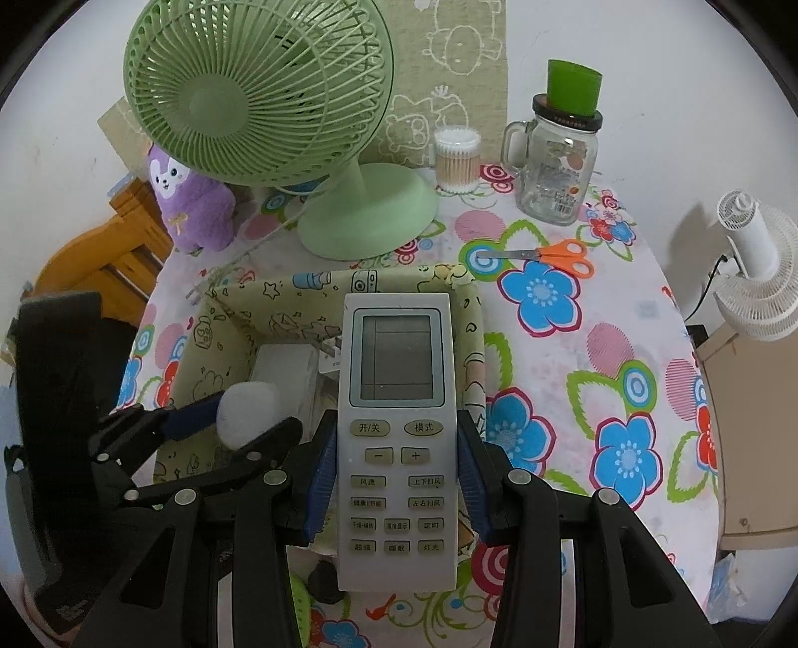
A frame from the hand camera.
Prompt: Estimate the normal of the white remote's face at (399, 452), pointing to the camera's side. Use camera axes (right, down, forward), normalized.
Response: (-0.02, -0.38, -0.92)

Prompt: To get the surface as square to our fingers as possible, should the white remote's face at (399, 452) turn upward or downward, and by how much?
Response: turn it 34° downward

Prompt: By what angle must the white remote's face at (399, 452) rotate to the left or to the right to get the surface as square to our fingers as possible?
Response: turn it 2° to the right

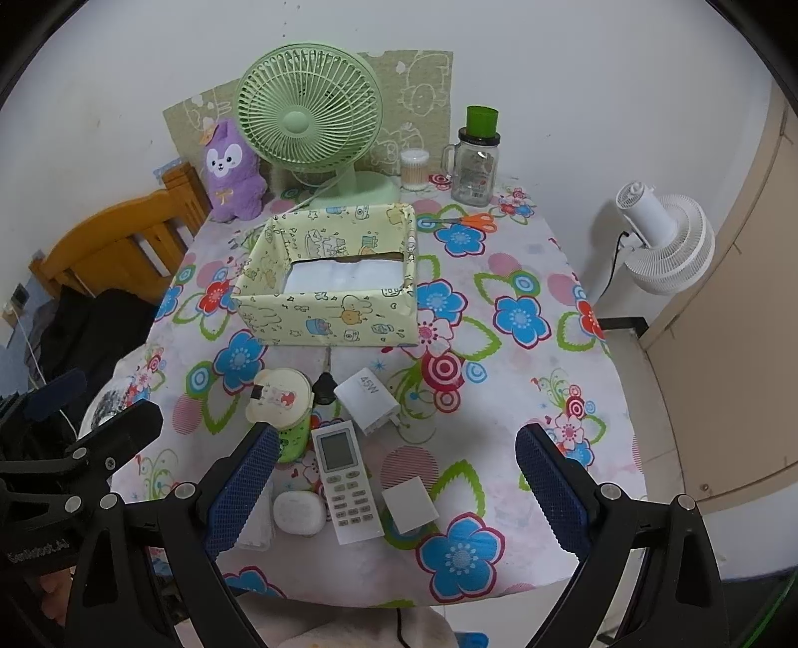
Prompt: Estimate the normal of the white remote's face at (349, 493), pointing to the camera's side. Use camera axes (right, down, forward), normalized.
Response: (-0.04, -0.57, -0.82)

